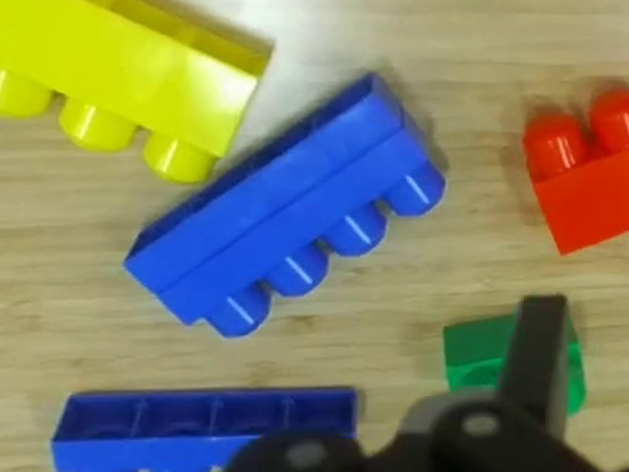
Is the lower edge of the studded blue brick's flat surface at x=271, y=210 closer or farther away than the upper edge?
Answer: Farther away.
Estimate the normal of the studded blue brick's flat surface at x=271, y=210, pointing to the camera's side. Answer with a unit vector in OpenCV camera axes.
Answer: x=-0.07, y=0.41, z=-0.91
